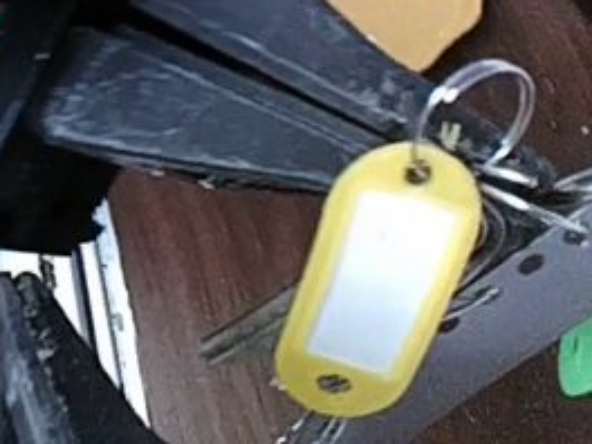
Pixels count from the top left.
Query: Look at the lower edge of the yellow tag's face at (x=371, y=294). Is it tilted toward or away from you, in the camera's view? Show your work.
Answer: Normal (right, down, forward): (-0.19, 0.46, -0.87)
Result: Away from me
